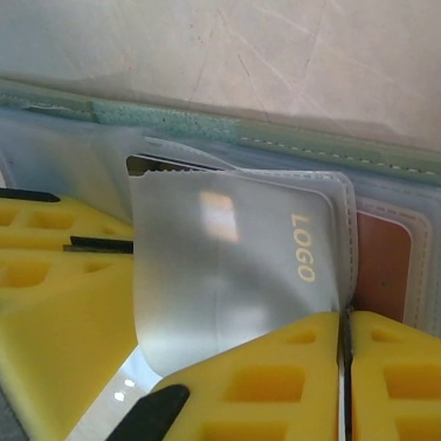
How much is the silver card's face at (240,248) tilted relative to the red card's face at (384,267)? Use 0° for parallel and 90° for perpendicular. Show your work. Normal (right, down, forward): x=-0.58, y=0.39, z=-0.72
Other normal: x=-0.57, y=0.46, z=-0.68
Result: 5 degrees
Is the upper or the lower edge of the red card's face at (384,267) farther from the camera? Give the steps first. Normal (right, down, forward): x=-0.57, y=0.46, z=-0.68
Result: the lower edge
